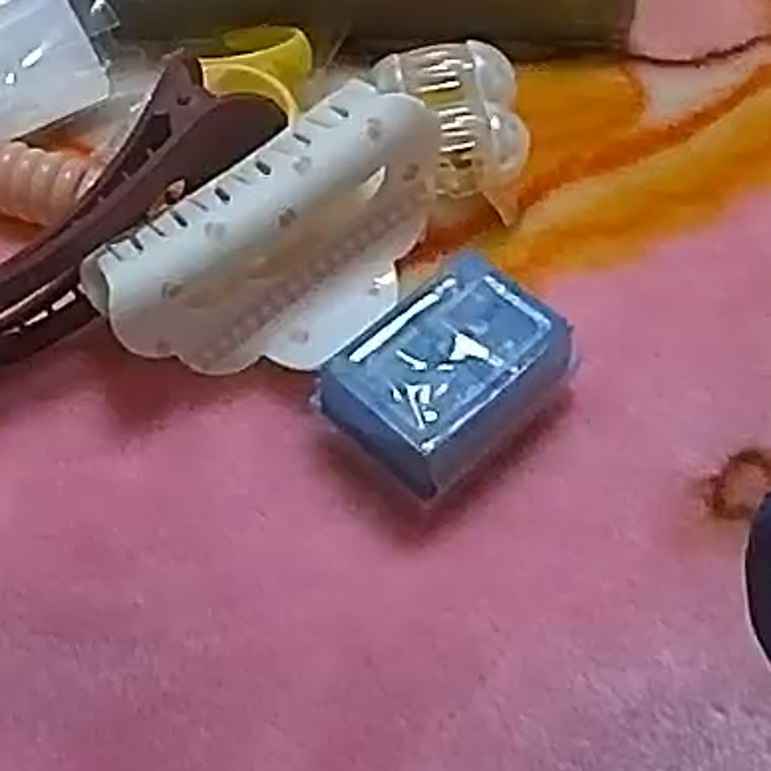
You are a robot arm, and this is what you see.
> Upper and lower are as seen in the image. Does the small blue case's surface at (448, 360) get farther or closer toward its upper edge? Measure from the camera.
Farther
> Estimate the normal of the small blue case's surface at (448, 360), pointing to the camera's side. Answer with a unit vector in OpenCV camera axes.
x=-0.03, y=-0.52, z=-0.85
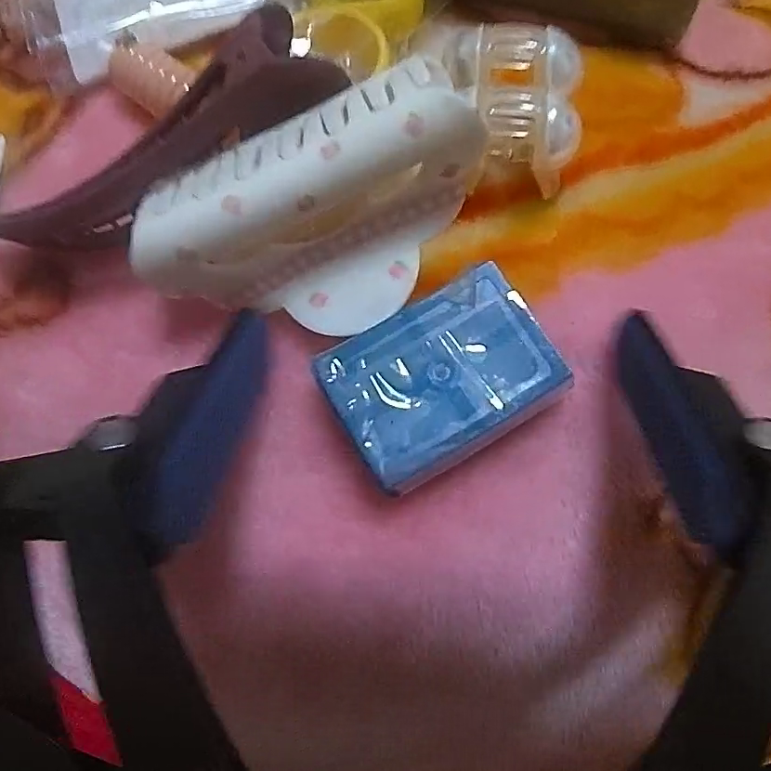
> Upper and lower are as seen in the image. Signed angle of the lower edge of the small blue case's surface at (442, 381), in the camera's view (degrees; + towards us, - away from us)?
8
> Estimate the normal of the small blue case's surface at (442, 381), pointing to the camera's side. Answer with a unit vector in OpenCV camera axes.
x=-0.11, y=-0.13, z=-0.98
